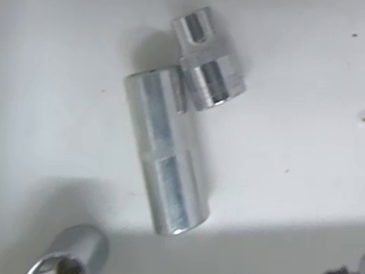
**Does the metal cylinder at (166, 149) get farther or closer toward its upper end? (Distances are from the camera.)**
closer

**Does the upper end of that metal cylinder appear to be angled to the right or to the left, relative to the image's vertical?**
left

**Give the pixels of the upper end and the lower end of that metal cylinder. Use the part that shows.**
(150, 69) and (183, 232)

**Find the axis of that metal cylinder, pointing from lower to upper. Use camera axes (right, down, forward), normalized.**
x=-0.24, y=-0.95, z=-0.18

